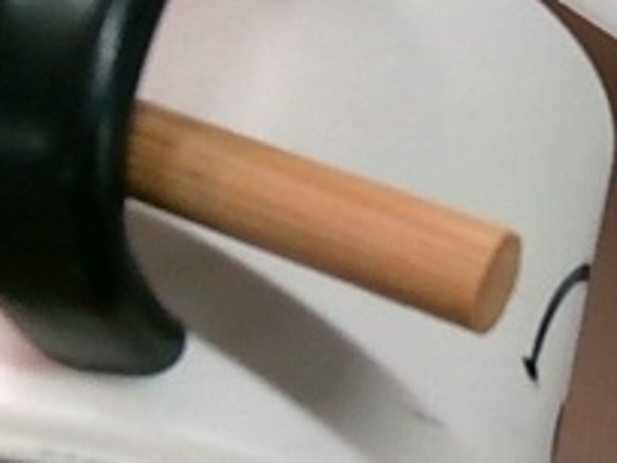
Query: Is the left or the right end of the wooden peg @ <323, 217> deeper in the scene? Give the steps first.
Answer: Ends: right <512, 292>; left <122, 136>
Axis, left to right (right, down, forward): x=0.85, y=0.35, z=-0.40
Result: Left
